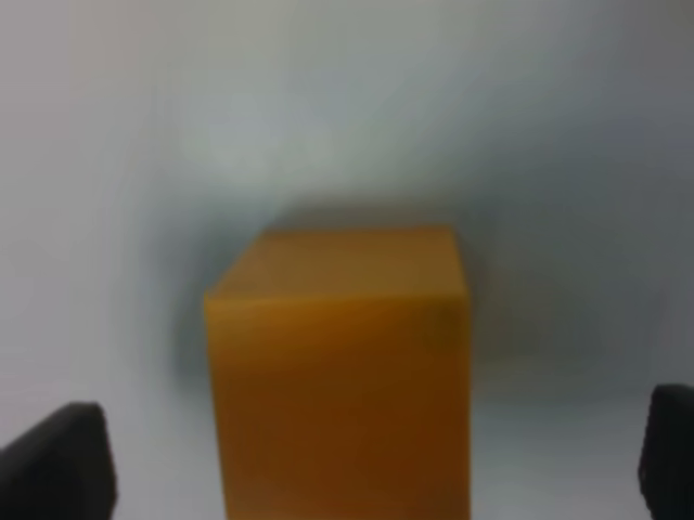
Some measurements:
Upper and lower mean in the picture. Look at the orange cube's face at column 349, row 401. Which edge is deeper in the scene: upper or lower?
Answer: lower
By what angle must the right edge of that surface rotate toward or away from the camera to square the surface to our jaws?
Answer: turn it away from the camera by 5 degrees
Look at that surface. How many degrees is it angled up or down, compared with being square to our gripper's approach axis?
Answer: up by 7 degrees
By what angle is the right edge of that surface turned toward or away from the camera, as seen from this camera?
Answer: toward by 3 degrees
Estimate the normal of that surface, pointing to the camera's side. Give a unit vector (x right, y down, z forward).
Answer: x=-0.05, y=0.26, z=-0.96
